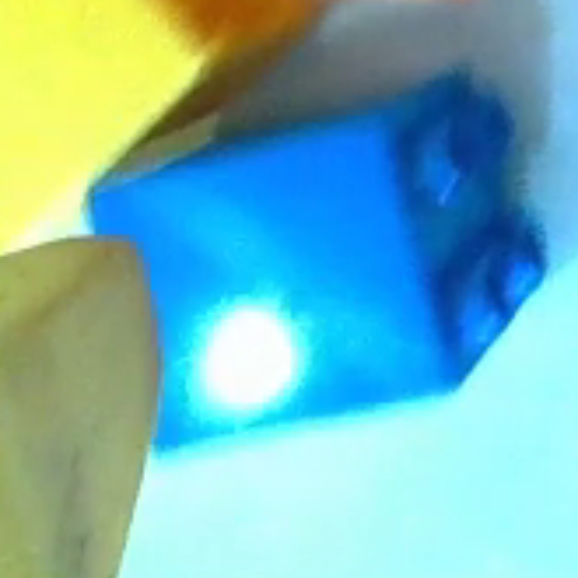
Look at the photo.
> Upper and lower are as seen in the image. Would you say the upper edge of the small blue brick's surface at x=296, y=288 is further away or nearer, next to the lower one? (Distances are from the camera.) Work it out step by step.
Normal (right, down, forward): x=-0.41, y=0.30, z=-0.86
Result: Nearer.
